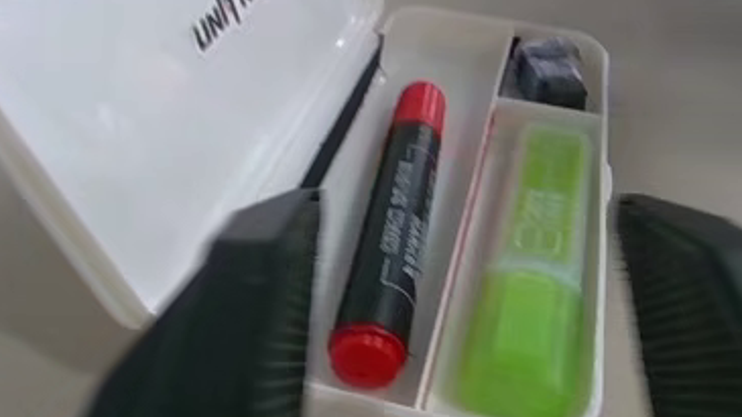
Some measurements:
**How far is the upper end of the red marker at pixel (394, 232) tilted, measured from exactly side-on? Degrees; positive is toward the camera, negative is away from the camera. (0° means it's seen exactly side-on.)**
-52

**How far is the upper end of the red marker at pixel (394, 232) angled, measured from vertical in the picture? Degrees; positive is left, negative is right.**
-13

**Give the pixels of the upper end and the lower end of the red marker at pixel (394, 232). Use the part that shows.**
(428, 82) and (359, 387)

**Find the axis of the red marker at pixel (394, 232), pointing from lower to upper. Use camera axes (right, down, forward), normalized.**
x=0.17, y=-0.61, z=0.77

